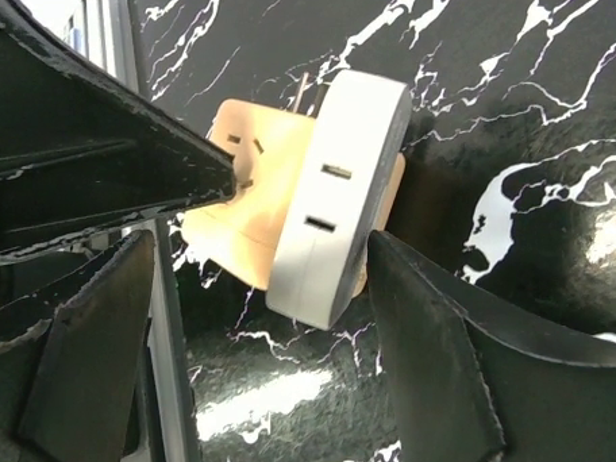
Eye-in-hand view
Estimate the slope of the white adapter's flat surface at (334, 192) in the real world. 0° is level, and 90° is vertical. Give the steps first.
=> Normal (right, down, forward): x=-0.32, y=0.00, z=-0.95
Up: x=-0.68, y=-0.13, z=-0.72
Result: 26 degrees
